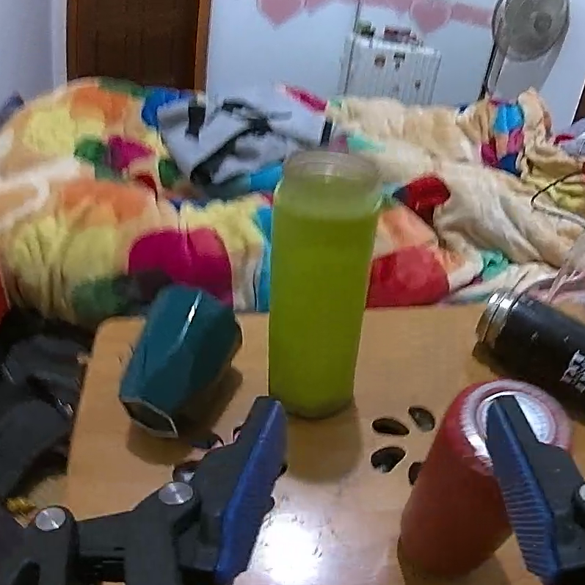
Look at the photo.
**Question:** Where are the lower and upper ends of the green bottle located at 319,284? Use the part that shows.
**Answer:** 307,416 and 334,152

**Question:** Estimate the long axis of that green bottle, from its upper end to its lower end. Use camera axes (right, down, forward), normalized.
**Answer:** (-0.05, 0.82, 0.57)

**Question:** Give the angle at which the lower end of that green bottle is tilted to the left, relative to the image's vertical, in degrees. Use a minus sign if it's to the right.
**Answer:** 6

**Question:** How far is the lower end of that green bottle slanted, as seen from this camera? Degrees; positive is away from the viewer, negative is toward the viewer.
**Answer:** 37

